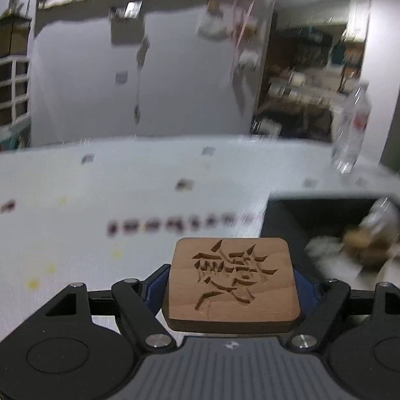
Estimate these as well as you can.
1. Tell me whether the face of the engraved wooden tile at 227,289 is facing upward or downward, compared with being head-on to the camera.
up
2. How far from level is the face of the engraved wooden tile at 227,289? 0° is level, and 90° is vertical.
11 deg
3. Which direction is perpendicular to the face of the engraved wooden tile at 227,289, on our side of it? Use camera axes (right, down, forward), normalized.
[-0.08, -0.80, -0.60]
